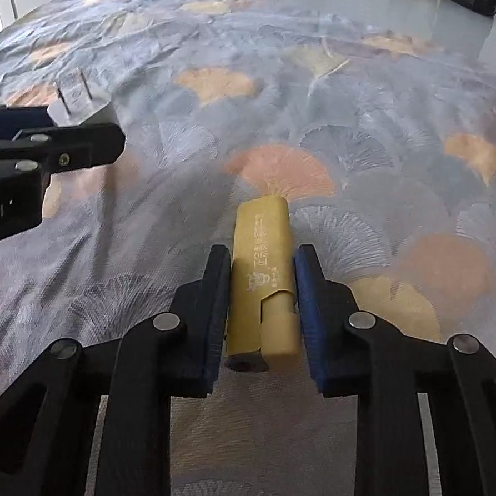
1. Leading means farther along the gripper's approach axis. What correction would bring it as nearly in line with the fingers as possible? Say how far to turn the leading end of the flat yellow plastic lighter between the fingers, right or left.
Turn it left by 1°
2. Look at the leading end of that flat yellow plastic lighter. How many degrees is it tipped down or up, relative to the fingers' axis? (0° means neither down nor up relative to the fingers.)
Up by 16°
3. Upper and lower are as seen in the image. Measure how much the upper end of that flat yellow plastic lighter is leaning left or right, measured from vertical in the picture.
0°
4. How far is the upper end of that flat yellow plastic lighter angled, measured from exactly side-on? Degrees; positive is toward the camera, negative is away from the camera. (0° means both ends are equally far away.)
-43
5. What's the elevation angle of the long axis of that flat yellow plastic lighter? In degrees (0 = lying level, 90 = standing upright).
16°
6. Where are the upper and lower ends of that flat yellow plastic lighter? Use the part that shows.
<262, 194> and <262, 371>
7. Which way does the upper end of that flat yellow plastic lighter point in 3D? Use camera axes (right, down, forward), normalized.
x=0.03, y=-0.70, z=0.71
